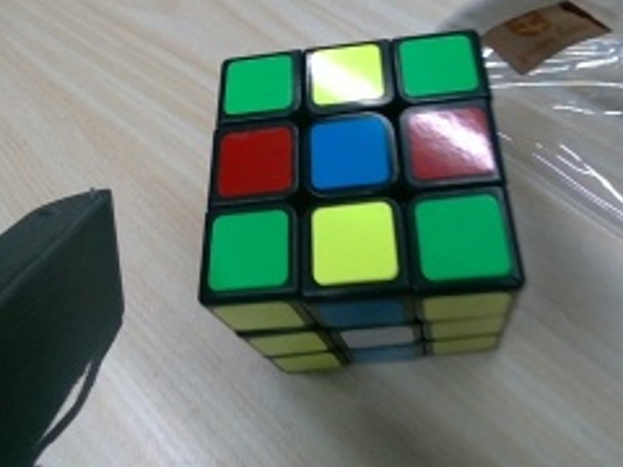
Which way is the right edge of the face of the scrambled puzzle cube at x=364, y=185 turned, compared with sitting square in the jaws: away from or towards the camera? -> Towards the camera.
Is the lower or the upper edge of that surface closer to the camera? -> The lower edge.
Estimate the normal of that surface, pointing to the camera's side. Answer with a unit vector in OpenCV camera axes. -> [-0.18, -0.37, -0.91]
